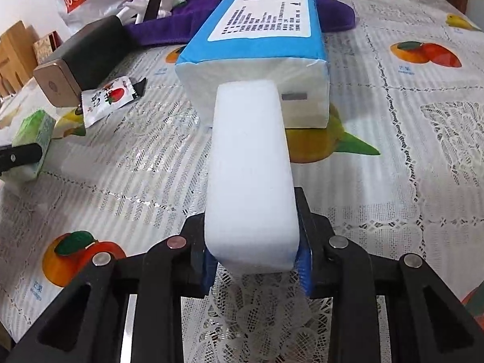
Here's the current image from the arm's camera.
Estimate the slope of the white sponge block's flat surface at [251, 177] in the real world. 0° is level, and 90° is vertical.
5°

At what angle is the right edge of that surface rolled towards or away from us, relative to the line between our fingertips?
towards us by 4°

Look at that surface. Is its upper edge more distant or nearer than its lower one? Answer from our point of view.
more distant

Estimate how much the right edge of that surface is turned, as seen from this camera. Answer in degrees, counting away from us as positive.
-6

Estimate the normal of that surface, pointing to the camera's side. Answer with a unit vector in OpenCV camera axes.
x=-0.12, y=-0.50, z=-0.86

